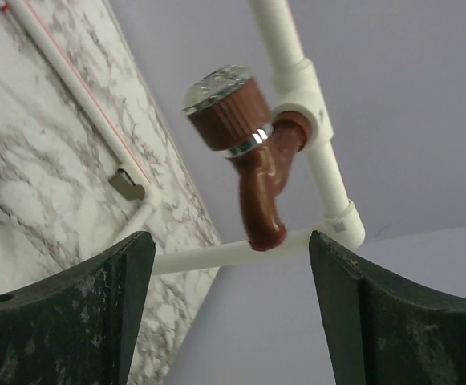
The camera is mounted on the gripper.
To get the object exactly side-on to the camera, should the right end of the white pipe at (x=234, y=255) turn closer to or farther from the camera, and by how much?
Turn it farther from the camera by 32 degrees.
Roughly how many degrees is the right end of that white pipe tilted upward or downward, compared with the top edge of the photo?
Up by 7 degrees.
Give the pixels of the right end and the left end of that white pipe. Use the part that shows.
(x=316, y=245) and (x=151, y=265)
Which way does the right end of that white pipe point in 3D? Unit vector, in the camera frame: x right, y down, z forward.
x=0.86, y=-0.19, z=-0.47
